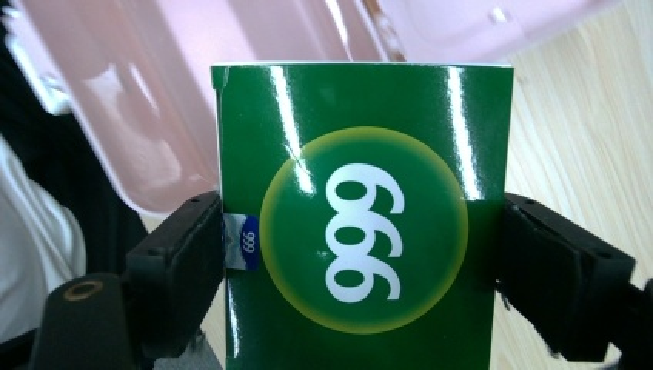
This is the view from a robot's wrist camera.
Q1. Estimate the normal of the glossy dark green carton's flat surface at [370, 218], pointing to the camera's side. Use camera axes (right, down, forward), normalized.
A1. x=-0.02, y=0.14, z=-0.99

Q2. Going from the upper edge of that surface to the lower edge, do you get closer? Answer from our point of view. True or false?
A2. False.

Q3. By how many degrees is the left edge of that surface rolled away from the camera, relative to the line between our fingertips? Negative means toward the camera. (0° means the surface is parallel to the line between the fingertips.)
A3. 1

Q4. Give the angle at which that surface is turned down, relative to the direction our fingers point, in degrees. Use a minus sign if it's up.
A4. -10

